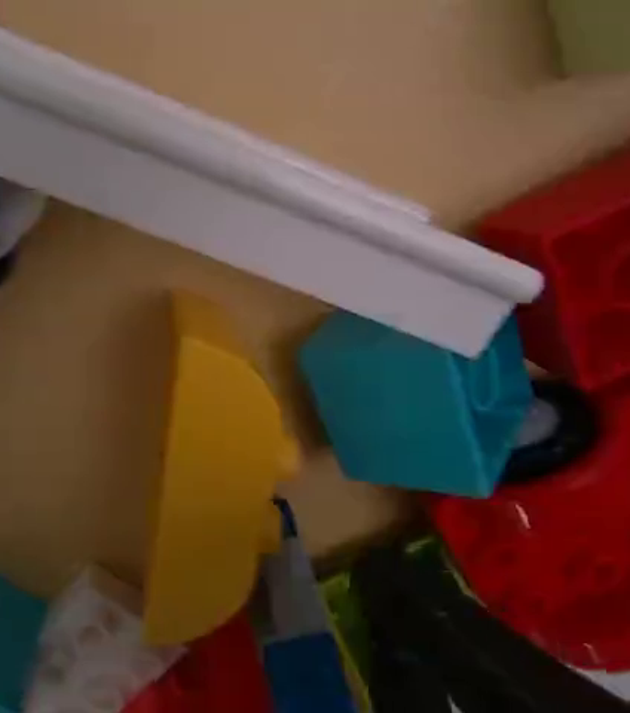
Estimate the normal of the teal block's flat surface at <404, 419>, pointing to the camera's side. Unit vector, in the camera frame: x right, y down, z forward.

x=-0.46, y=0.47, z=-0.75

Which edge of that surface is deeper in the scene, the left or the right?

The left edge

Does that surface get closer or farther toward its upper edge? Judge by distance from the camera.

Closer

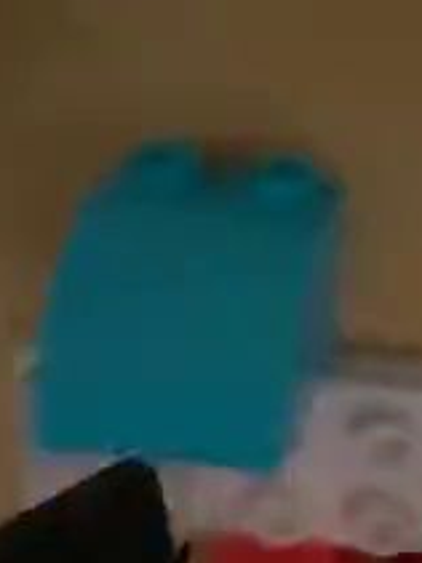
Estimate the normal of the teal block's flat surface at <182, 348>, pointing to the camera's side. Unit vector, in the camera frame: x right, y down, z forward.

x=-0.26, y=0.04, z=-0.97

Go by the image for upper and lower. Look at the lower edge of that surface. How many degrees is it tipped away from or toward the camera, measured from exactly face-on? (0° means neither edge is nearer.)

6° away from the camera

